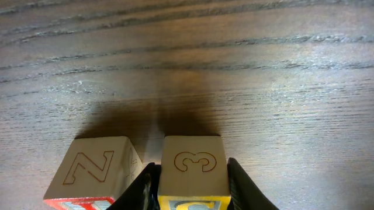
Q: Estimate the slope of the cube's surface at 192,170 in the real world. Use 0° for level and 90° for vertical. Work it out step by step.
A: Normal (right, down, forward): (0.00, -0.70, -0.72)
Up: (0.00, 0.69, -0.72)
Result: 88 deg
